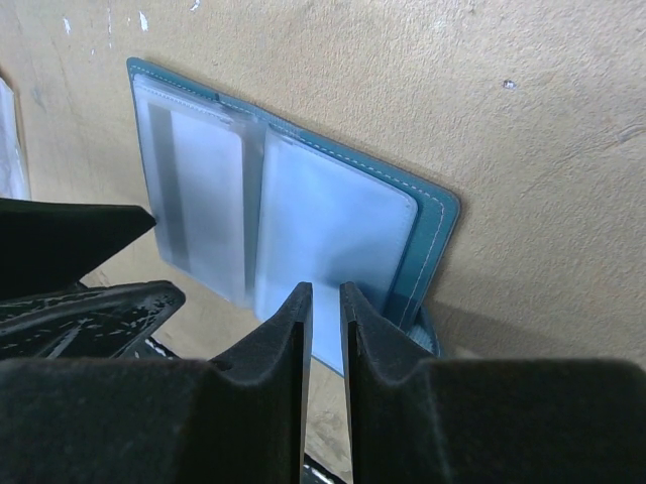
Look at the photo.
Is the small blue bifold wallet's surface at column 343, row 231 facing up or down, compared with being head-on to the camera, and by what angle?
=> down by 29°
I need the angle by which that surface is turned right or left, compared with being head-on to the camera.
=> left by 33°
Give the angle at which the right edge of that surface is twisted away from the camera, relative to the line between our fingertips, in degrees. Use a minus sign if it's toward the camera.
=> -31
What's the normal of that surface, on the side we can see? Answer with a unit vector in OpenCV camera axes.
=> (-0.53, 0.44, -0.73)
